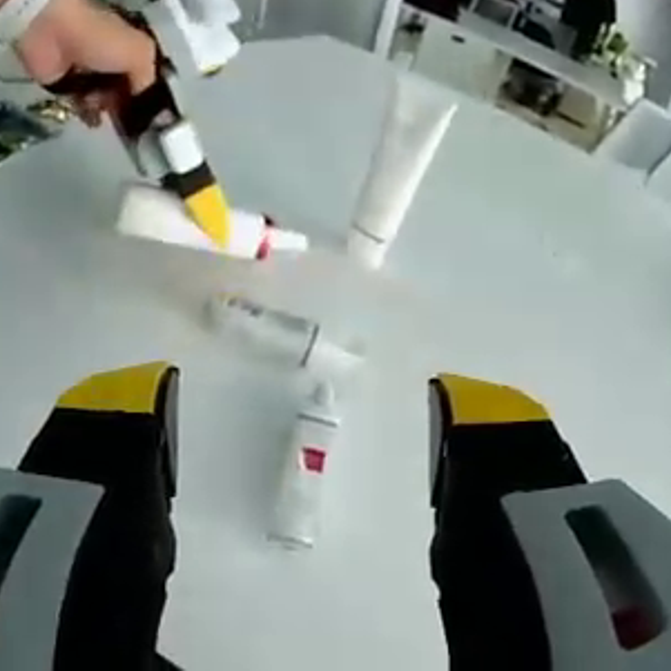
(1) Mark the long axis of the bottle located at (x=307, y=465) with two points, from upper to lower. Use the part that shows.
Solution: (x=324, y=381) and (x=288, y=546)
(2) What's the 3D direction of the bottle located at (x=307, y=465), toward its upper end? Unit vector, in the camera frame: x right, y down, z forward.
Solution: [0.13, -0.73, 0.67]
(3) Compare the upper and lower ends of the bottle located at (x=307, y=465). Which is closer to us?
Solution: the lower end
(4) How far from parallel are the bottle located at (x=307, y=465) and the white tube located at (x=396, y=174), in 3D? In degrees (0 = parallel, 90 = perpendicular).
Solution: 88 degrees
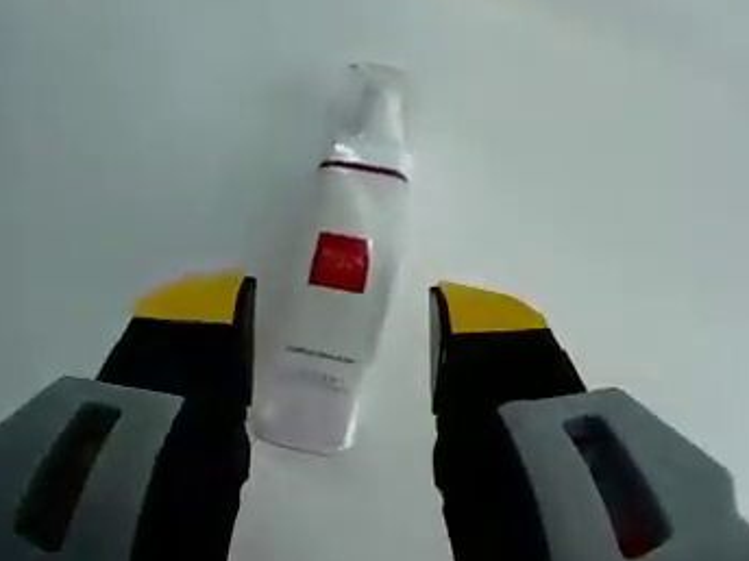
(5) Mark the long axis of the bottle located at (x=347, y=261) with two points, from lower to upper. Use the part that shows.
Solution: (x=295, y=449) and (x=393, y=67)
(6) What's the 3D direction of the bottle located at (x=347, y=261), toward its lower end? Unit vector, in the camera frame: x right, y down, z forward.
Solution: [-0.20, 0.94, -0.26]
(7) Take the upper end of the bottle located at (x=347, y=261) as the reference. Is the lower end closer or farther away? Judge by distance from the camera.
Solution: closer
